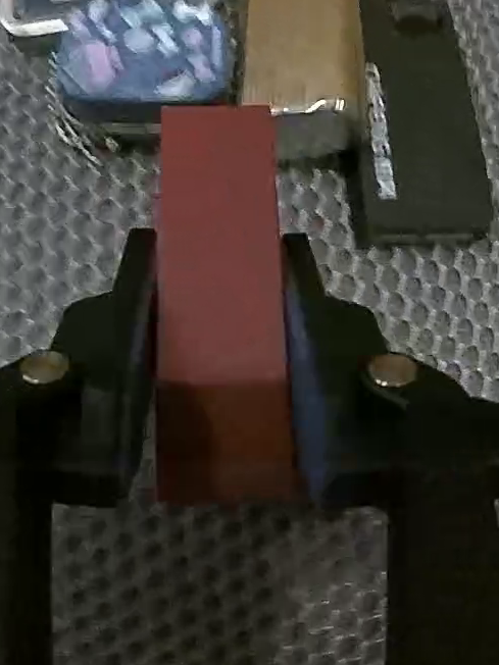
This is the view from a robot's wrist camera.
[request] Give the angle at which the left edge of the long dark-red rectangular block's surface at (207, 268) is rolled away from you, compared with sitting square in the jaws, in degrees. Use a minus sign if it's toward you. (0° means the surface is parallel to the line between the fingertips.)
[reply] -1
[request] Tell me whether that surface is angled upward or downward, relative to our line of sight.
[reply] up
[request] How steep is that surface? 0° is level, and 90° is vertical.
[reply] 2 degrees
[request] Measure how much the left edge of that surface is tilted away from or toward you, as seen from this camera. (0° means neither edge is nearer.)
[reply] 0 degrees
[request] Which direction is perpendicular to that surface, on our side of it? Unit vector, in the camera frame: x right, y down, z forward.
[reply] x=0.06, y=-0.19, z=-0.98
